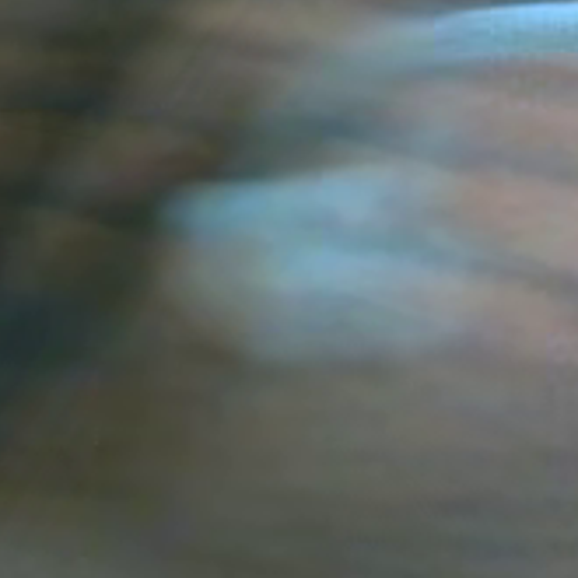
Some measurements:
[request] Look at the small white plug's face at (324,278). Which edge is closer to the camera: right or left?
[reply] left
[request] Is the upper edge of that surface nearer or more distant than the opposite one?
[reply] more distant
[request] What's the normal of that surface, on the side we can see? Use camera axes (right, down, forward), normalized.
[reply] [0.40, -0.16, -0.90]
